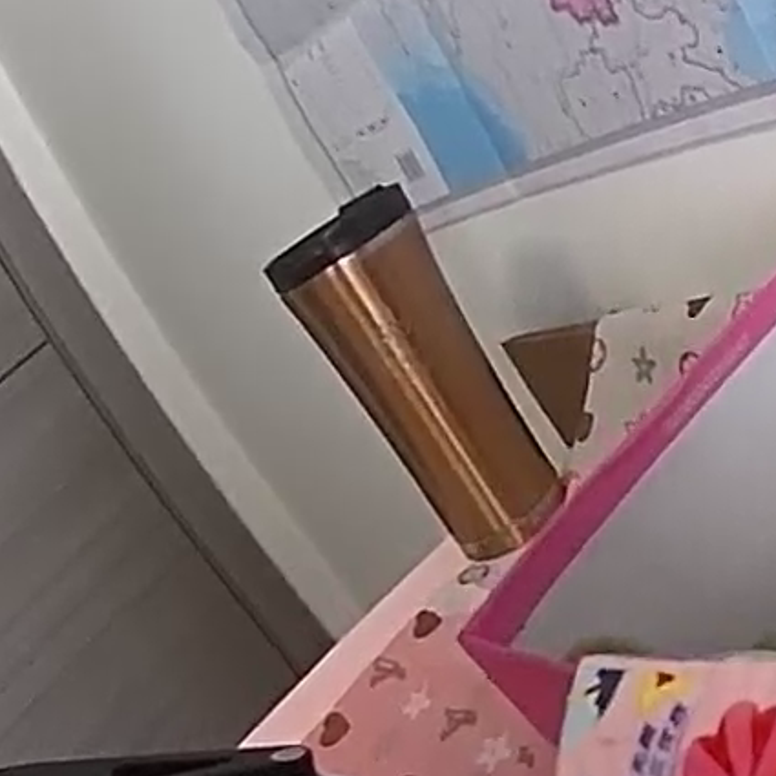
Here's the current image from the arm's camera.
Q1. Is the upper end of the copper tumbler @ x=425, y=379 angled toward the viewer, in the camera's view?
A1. yes

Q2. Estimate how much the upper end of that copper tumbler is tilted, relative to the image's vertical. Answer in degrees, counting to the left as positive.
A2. 32

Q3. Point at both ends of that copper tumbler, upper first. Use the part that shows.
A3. x=325, y=217 and x=530, y=539

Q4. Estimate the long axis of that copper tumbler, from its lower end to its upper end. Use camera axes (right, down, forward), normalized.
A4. [-0.54, -0.81, -0.22]

